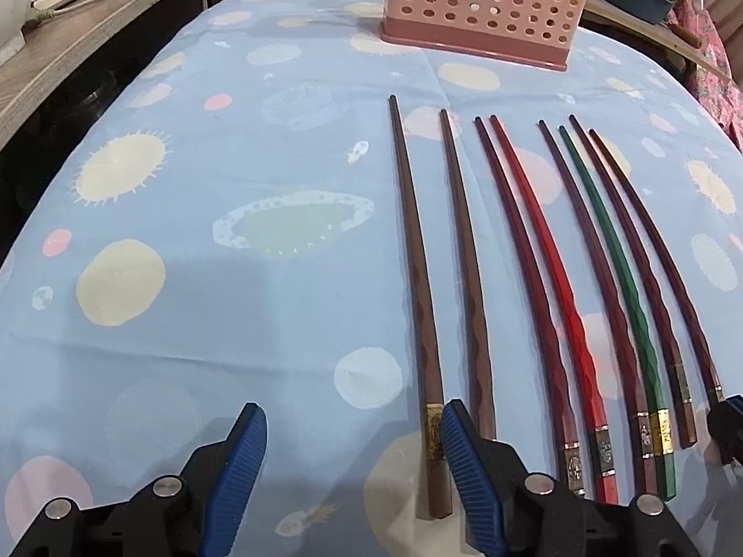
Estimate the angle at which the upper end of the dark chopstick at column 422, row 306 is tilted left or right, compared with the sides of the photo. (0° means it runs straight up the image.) 6 degrees left.
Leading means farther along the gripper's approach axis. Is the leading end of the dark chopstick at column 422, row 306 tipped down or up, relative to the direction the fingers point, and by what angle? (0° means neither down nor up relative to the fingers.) 45 degrees up.
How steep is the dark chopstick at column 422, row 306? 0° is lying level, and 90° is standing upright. 0 degrees.
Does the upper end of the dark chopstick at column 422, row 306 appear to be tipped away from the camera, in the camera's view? Yes.
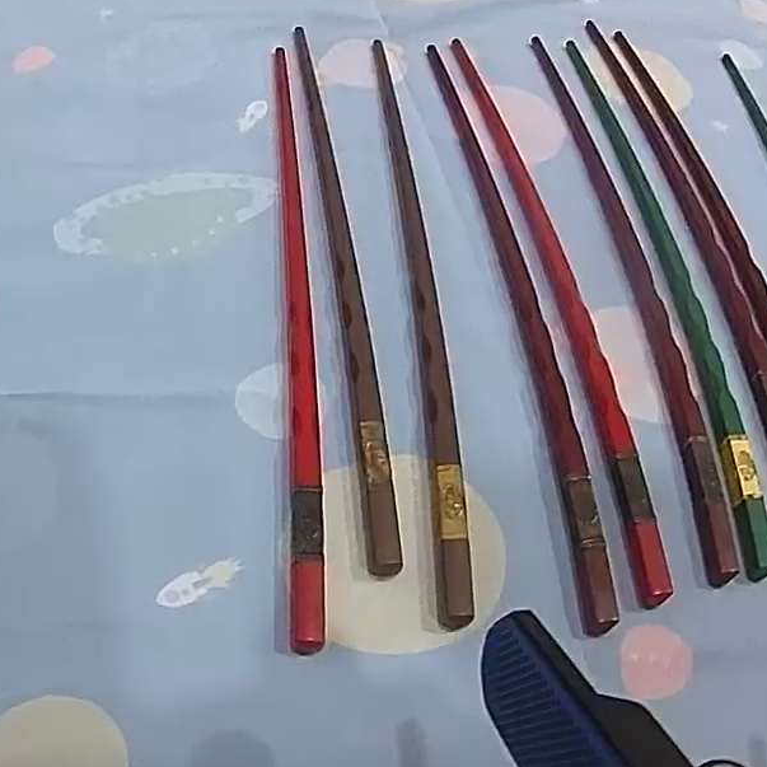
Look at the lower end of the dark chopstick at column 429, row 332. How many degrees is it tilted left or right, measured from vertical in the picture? 8 degrees right.
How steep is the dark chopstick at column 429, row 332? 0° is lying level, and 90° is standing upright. 1 degree.
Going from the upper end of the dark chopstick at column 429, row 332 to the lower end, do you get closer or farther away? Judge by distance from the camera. Closer.
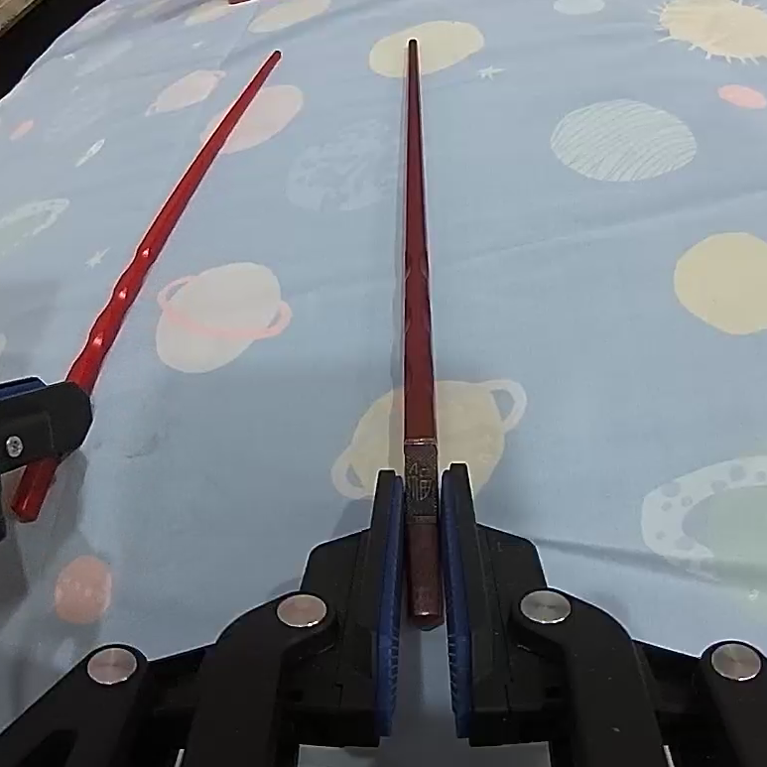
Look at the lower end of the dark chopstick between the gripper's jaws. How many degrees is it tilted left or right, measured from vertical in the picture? 1 degree right.
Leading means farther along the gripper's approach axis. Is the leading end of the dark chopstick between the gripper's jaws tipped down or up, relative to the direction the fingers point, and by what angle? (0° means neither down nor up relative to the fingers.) 35 degrees up.
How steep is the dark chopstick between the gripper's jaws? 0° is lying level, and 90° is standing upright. 3 degrees.
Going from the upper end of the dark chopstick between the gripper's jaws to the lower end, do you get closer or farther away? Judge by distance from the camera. Closer.
